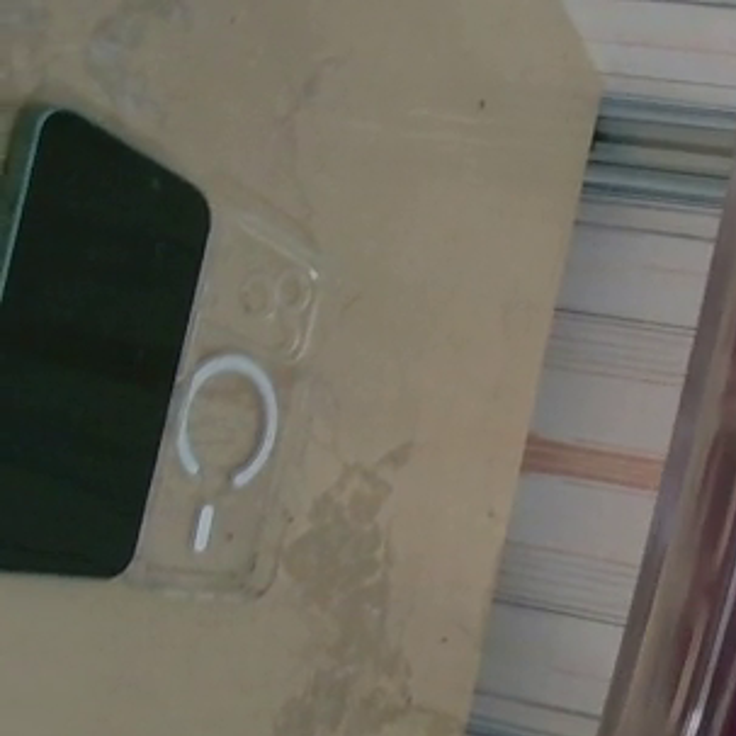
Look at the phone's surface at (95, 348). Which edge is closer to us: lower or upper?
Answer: the upper edge
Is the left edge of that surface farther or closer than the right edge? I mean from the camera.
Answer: closer
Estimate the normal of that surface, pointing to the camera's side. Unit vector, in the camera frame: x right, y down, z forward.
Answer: (0.82, 0.12, -0.56)
